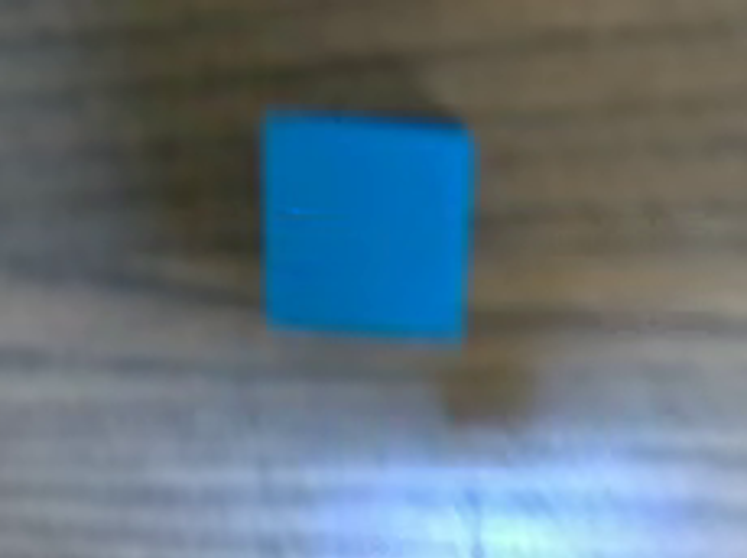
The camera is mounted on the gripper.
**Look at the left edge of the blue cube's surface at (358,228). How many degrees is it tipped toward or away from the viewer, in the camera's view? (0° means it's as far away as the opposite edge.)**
7° away.

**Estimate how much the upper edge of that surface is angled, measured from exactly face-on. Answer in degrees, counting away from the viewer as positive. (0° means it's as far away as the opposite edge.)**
-5

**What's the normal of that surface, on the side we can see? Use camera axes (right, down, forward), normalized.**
x=-0.11, y=0.13, z=-0.99

